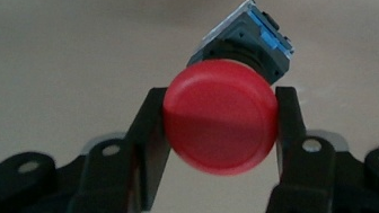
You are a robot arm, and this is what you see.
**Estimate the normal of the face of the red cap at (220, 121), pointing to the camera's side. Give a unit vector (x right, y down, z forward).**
(-0.23, 0.44, -0.87)

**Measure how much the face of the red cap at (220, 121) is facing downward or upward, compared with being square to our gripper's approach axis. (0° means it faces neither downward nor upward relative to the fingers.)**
Down by 1 degree

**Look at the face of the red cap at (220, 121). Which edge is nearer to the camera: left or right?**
Right

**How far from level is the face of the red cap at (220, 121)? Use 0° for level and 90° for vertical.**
6 degrees

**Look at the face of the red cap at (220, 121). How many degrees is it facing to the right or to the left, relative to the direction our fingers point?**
Left by 6 degrees

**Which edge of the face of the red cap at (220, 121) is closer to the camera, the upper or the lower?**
Upper

